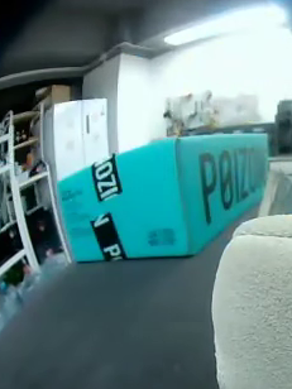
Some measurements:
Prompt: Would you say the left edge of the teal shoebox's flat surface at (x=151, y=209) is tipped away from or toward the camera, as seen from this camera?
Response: away

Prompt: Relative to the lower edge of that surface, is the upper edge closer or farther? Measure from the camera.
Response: closer

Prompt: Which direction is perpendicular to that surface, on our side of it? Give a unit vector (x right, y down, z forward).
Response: [-0.60, 0.24, -0.76]

